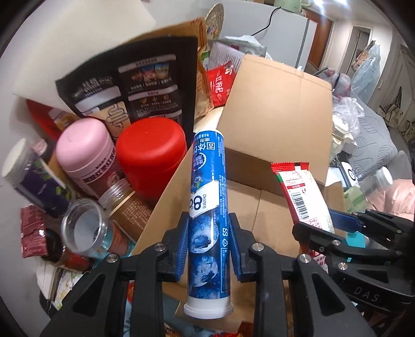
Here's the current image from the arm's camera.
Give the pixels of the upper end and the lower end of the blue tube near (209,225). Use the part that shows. (210,130) and (206,318)
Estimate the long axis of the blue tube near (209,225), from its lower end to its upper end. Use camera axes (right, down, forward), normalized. (0.02, -0.86, 0.50)
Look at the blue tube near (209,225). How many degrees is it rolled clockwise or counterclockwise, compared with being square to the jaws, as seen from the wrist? CW by 2°
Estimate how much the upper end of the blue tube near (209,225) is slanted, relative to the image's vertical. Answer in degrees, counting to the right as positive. 1
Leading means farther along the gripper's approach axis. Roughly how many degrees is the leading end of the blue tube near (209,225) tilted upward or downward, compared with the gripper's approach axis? up by 47°
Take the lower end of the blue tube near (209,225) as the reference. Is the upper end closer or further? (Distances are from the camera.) further
